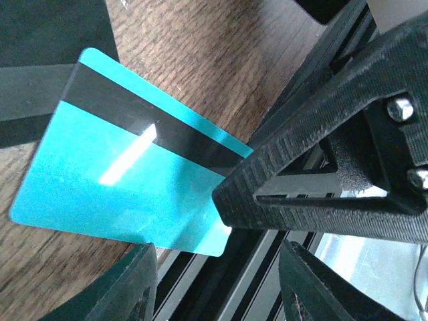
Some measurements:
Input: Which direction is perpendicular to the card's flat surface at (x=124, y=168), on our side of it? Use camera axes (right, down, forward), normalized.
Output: [0.66, 0.08, -0.75]
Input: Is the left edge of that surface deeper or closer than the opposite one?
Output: closer
